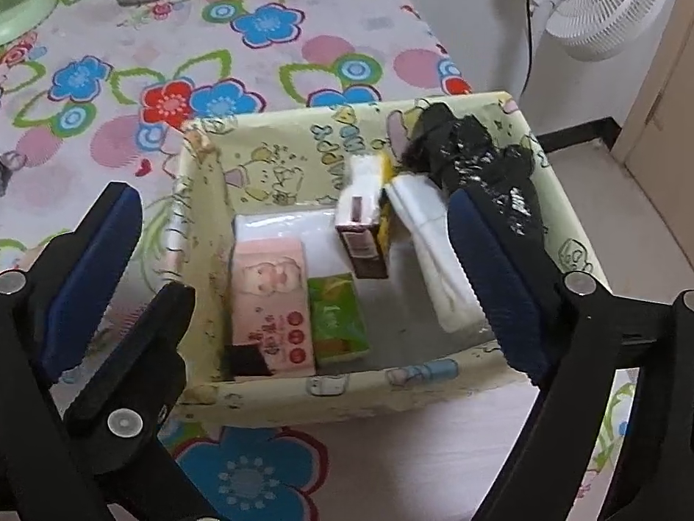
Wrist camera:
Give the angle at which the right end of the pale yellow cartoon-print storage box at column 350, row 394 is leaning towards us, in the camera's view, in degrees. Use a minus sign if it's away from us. -7
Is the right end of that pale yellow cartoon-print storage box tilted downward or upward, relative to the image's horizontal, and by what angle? upward by 8 degrees
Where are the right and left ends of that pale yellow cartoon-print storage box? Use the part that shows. column 512, row 357 and column 184, row 403
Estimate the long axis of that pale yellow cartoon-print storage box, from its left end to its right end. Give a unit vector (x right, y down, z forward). [0.98, -0.11, 0.14]
